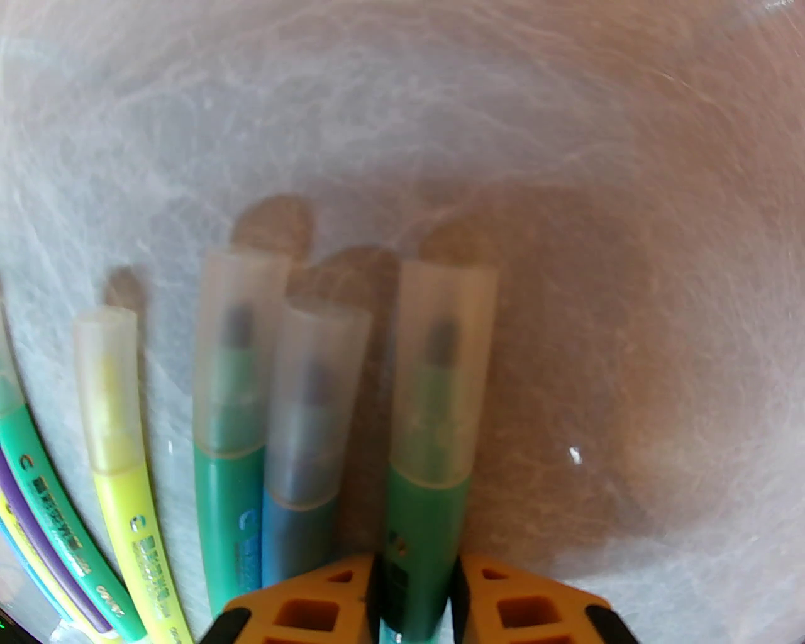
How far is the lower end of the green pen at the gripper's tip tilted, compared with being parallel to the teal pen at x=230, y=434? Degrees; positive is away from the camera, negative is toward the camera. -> 5
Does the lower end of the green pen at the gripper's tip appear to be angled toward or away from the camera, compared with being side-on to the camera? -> away from the camera
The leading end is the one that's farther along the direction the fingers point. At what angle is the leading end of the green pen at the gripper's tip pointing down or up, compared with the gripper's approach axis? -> 75 degrees up
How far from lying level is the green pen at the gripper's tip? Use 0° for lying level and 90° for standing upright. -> 4 degrees
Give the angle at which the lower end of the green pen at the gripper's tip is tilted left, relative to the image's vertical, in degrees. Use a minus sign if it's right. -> 7
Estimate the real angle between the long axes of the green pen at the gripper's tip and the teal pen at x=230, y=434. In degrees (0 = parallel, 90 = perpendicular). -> 6 degrees
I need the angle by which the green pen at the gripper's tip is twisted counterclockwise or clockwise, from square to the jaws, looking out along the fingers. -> 5 degrees clockwise
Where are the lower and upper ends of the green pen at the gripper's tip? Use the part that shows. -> x=408, y=643 and x=452, y=263
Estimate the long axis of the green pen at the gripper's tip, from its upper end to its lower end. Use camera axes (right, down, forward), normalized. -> [-0.07, 0.98, 0.16]
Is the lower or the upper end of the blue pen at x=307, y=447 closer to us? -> the upper end
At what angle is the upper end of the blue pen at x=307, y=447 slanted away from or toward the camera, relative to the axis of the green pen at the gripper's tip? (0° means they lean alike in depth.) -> 1 degree away from the camera
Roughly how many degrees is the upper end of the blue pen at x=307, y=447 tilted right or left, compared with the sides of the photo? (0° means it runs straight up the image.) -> 8 degrees right
